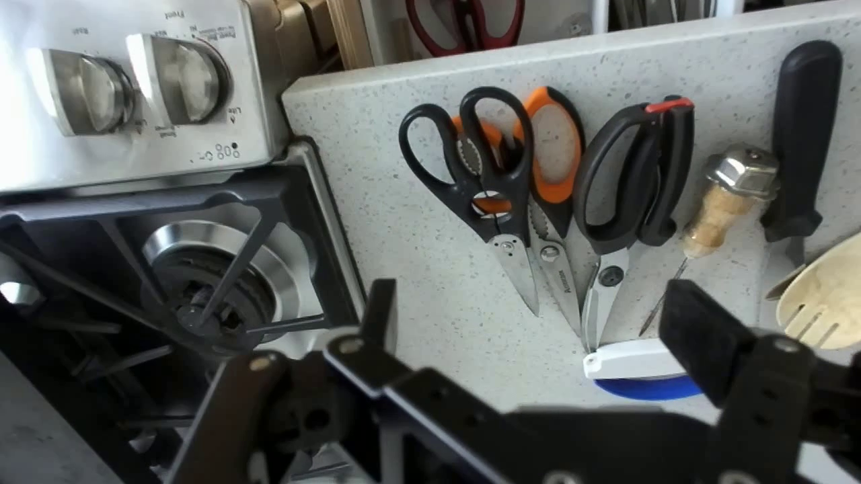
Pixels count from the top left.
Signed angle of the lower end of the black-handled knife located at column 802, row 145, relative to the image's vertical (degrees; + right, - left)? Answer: -5
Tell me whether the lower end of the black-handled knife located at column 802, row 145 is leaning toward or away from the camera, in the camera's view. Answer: Away from the camera
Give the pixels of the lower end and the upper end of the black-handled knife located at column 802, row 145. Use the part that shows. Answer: column 792, row 243 and column 812, row 41
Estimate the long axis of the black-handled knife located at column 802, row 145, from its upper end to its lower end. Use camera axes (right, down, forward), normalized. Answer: [0.32, 0.79, 0.53]
